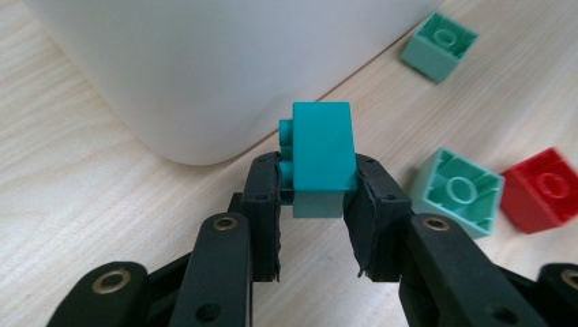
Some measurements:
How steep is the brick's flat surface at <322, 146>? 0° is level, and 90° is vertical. 9°.
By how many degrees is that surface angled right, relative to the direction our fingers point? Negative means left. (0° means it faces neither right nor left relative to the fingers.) 6
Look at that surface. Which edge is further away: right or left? Right.
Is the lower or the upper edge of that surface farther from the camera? Upper.
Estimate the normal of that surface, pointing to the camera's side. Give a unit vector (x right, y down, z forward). (0.08, -0.29, -0.95)
